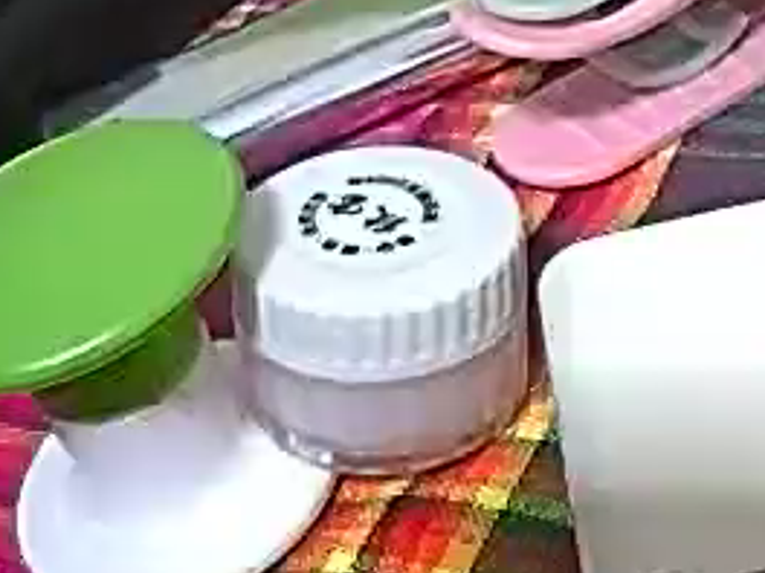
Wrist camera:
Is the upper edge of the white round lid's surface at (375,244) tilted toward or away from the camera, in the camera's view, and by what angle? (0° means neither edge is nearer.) 52 deg away from the camera
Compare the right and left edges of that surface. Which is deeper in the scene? The left edge
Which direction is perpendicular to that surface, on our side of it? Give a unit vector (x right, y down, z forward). (-0.14, -0.77, -0.63)
